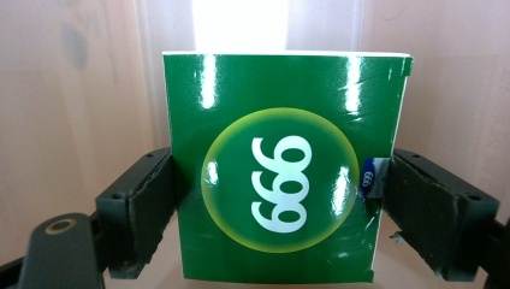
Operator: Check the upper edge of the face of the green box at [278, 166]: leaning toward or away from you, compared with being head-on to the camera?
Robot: Toward me.
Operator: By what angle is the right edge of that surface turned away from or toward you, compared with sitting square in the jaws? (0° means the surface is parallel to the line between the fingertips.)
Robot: 2° toward me.
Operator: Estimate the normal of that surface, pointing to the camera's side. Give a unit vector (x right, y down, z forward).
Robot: [-0.04, 0.26, -0.96]
